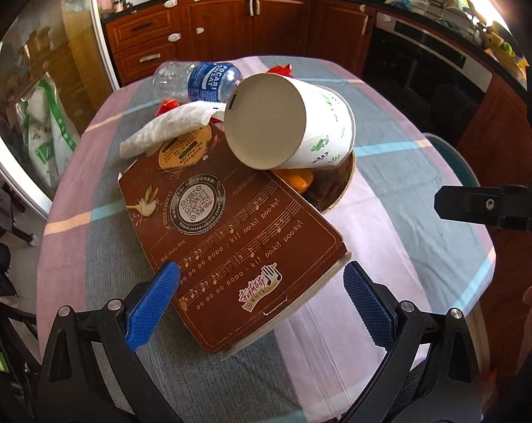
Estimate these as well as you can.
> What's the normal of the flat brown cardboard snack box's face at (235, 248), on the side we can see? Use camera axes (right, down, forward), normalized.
x=-0.24, y=-0.36, z=-0.90
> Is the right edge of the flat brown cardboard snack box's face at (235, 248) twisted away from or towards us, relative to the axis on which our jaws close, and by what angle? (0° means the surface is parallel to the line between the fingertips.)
towards us by 17 degrees
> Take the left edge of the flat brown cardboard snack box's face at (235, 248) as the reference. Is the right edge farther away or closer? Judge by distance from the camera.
closer
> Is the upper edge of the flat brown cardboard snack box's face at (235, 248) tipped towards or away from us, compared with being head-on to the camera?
away from us
